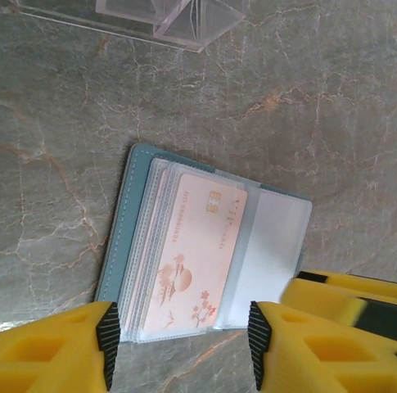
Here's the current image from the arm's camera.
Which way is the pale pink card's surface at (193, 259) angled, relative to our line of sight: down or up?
down

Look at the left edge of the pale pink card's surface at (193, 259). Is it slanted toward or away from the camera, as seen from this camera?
toward the camera

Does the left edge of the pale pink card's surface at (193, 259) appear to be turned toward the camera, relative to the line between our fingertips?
yes

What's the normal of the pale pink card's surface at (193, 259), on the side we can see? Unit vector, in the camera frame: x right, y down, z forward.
(0.66, 0.16, -0.74)

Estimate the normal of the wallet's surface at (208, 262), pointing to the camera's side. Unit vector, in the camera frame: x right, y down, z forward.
(0.65, 0.16, -0.74)

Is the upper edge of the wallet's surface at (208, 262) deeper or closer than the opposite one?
closer

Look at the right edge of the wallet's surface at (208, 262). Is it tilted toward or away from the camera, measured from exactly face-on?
away from the camera

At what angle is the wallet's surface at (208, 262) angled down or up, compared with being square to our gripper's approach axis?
up by 13 degrees

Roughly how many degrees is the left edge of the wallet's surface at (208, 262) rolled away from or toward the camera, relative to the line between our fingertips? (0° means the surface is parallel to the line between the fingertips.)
toward the camera by 39 degrees

